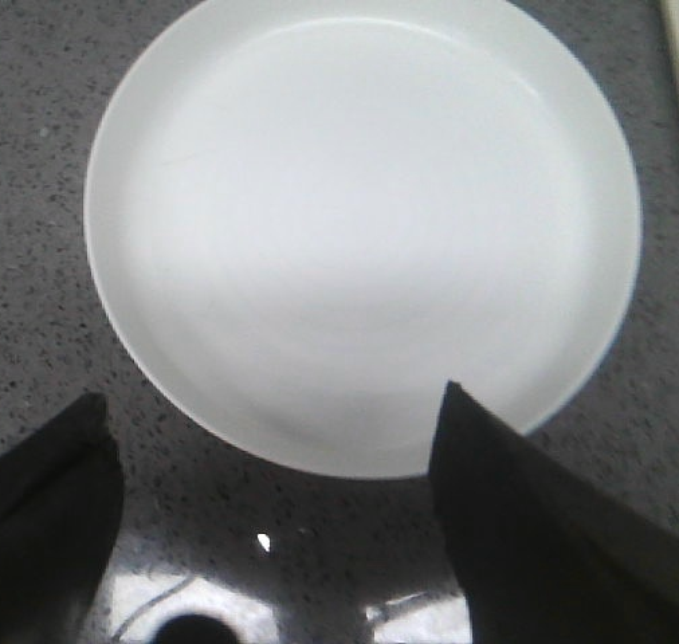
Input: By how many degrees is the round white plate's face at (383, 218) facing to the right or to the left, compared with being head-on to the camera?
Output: 5 degrees right
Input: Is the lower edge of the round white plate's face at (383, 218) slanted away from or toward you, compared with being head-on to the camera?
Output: toward
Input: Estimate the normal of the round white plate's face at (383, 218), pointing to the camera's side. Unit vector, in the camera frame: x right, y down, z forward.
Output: (0.02, -0.25, -0.97)
